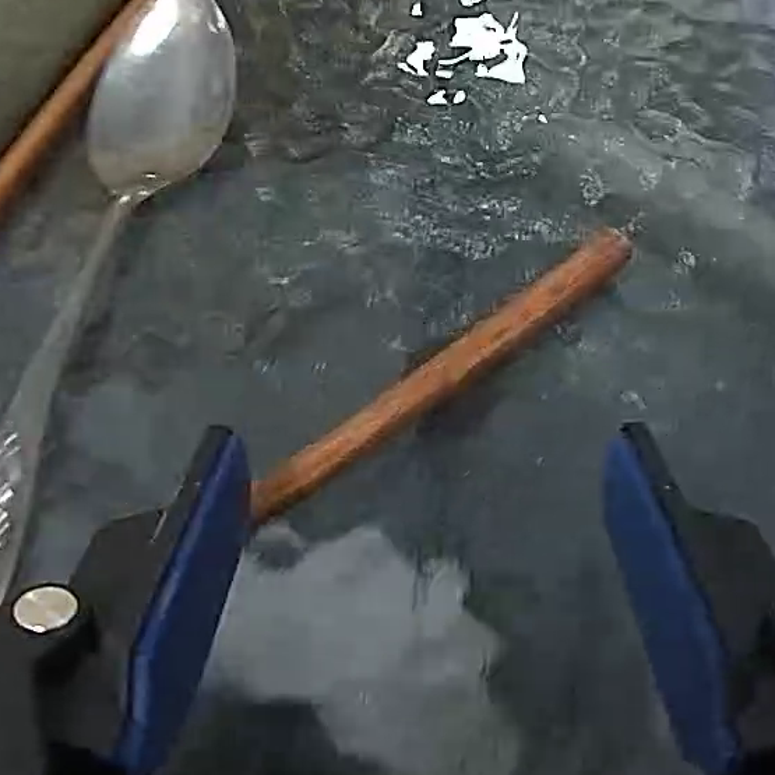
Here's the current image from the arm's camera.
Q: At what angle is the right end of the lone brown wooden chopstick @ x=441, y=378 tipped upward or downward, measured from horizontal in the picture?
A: 36 deg up
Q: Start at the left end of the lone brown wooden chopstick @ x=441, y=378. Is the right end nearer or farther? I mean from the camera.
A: farther
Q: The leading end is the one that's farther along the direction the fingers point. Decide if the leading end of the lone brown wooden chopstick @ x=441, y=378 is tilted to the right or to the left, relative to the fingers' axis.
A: right
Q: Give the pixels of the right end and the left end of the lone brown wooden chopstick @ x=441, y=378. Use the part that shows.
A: x=629, y=238 and x=248, y=511
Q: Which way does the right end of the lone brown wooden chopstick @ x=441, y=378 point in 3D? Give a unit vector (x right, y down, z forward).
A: x=0.79, y=-0.55, z=0.25
